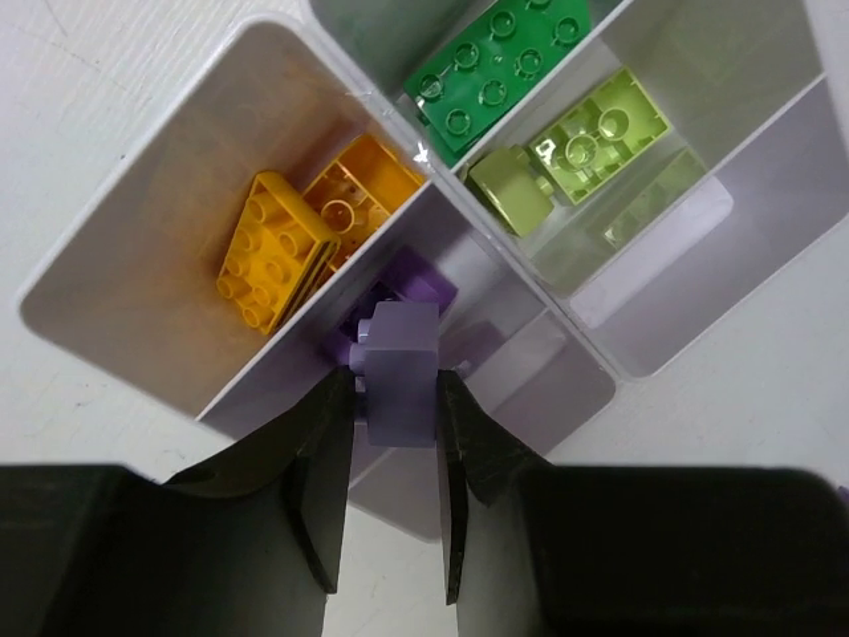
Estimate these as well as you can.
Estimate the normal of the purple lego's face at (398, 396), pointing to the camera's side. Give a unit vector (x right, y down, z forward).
x=0.01, y=0.38, z=-0.93
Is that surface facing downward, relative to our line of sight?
Yes.
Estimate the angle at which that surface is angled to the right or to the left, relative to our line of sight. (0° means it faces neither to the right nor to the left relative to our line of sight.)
3 degrees to the left.
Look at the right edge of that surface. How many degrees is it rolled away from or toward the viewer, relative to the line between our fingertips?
0 degrees.
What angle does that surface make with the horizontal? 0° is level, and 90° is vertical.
11 degrees.
